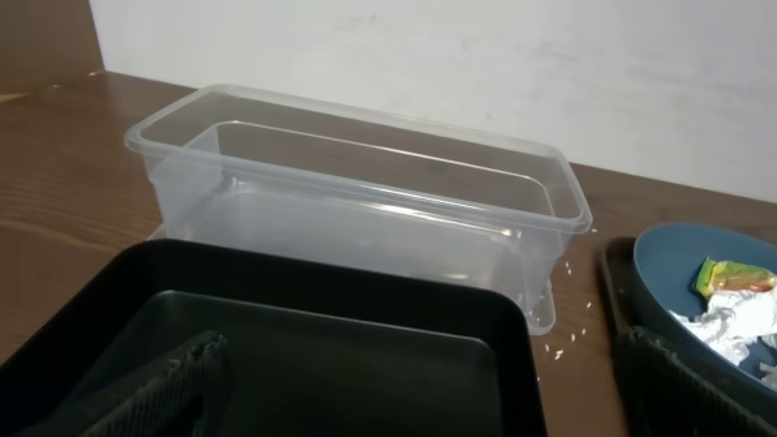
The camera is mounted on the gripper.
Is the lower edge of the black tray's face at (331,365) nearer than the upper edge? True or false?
True.

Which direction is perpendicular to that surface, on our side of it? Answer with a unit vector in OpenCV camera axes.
x=0.11, y=-0.81, z=-0.58

